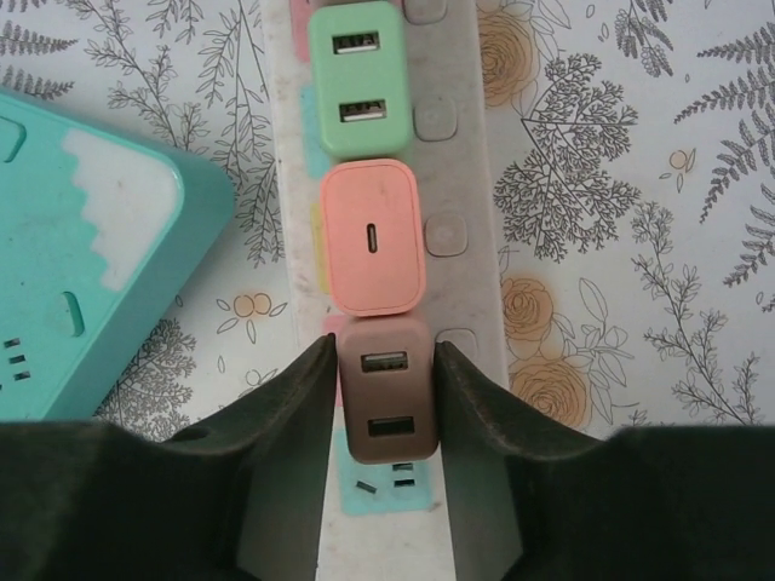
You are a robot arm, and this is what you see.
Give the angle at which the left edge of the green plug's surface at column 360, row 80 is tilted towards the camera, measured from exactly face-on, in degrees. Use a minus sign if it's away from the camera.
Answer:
-3
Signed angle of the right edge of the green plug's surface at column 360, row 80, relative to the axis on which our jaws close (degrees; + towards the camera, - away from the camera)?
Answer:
0
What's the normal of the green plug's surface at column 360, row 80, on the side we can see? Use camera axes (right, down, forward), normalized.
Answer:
x=0.00, y=0.06, z=-1.00
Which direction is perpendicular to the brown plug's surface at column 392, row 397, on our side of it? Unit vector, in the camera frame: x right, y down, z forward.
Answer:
x=-0.02, y=0.07, z=-1.00
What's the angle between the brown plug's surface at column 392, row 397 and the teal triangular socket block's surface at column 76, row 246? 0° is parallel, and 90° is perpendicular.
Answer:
11°
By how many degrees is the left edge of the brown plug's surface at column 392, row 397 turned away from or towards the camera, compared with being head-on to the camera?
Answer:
1° away
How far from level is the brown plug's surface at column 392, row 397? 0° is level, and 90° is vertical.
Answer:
1°
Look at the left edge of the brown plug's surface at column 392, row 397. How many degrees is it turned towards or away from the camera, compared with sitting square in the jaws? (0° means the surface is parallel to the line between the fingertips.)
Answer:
1° away
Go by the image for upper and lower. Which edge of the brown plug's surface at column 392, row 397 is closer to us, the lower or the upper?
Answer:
upper
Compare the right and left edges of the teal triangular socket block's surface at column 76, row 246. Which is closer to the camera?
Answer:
right
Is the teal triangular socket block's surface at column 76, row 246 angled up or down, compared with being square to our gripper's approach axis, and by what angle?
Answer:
44° up
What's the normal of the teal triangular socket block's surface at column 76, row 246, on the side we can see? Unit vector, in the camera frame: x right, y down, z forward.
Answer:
x=-0.21, y=0.11, z=-0.97
